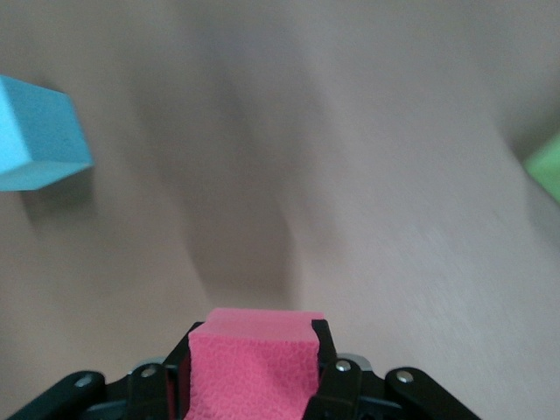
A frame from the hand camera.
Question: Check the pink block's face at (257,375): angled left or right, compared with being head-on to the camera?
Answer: left

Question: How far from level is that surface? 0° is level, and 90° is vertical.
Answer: 7°

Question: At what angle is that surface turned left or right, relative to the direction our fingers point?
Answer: left by 7°

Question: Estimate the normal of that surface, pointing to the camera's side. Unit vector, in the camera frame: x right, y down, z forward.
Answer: [-0.12, -0.01, -0.99]

